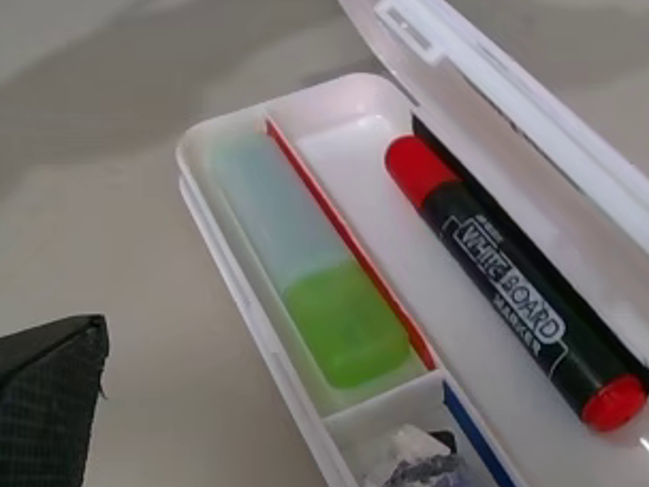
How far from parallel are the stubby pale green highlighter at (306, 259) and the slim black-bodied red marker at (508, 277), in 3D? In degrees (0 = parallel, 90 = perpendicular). 7°
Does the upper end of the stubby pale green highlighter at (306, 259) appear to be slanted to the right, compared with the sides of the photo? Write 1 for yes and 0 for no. 0
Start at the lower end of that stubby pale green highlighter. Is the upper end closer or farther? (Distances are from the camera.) farther
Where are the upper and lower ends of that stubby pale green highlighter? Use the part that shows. (232, 138) and (380, 379)
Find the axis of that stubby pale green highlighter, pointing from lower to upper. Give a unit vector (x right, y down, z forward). (-0.36, -0.55, 0.75)
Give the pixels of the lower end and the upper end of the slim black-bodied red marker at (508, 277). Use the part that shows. (625, 423) and (397, 138)
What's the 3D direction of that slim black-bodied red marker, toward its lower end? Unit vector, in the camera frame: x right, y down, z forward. (0.39, 0.64, -0.67)
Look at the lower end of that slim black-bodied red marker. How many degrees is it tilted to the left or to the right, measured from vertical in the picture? to the right by 39°
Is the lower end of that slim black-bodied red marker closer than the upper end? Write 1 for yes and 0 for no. 1
